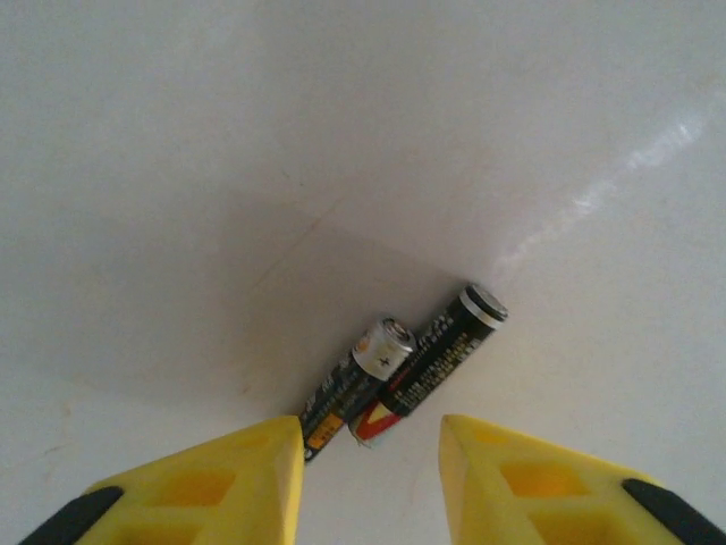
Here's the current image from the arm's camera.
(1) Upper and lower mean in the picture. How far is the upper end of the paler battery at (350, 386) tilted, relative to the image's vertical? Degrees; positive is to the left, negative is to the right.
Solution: -40
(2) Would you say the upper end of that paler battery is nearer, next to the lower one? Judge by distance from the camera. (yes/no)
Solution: yes
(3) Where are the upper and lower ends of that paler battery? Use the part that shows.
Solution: (401, 325) and (296, 451)
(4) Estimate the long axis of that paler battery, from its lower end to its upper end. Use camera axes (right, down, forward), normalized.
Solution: [0.58, -0.76, -0.30]
